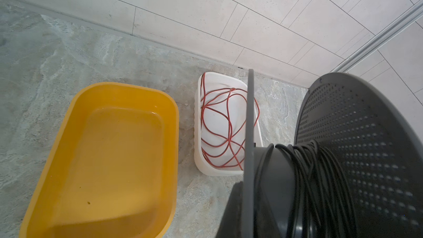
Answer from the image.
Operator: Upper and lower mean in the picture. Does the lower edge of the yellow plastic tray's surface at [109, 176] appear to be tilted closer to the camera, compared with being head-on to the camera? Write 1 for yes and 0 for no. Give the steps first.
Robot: Normal (right, down, forward): x=0.39, y=-0.44, z=-0.81
Result: 1
